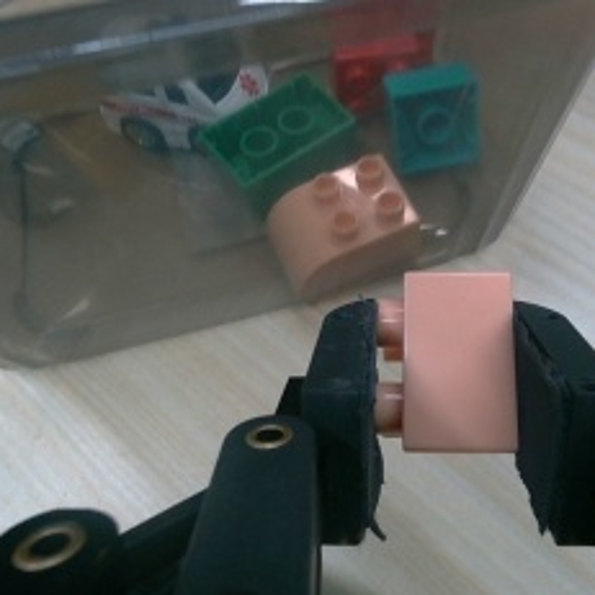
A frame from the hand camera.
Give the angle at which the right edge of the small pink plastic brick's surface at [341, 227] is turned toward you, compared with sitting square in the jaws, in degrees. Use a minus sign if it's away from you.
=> -16
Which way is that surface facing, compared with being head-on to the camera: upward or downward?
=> down
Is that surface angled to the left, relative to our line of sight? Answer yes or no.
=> no
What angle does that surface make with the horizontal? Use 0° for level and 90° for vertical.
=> 85°
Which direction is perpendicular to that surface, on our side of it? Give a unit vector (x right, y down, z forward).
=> x=0.22, y=0.90, z=-0.39
